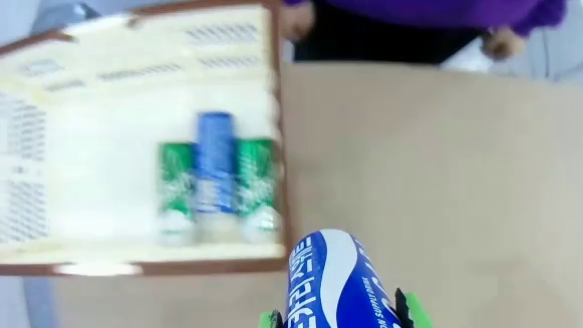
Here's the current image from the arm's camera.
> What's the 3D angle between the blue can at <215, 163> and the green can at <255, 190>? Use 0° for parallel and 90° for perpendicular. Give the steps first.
Ends: upper <215, 112>; lower <216, 213>
Axis, lower to upper (right, down, forward): (-0.02, -0.99, 0.11)
Other ends: upper <252, 138>; lower <260, 242>
Other axis, lower to upper: (-0.07, -1.00, 0.07)
Result: 4°.
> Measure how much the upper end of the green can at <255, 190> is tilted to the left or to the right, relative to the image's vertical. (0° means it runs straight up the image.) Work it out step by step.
Ends: upper <252, 138>; lower <260, 242>
Result: 4° to the left.
